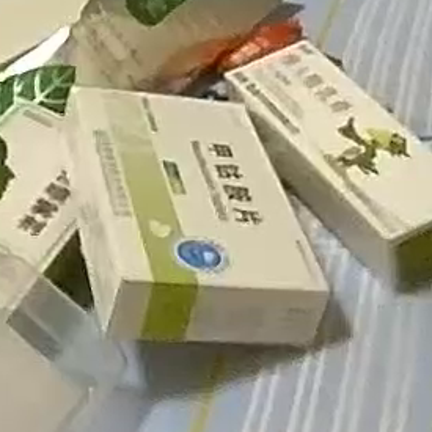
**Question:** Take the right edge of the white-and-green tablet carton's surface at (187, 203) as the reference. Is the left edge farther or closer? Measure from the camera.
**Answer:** Closer.

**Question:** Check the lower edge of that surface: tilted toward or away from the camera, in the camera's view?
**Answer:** Toward.

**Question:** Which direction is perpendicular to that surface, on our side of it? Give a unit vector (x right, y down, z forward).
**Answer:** (0.24, -0.81, -0.54)

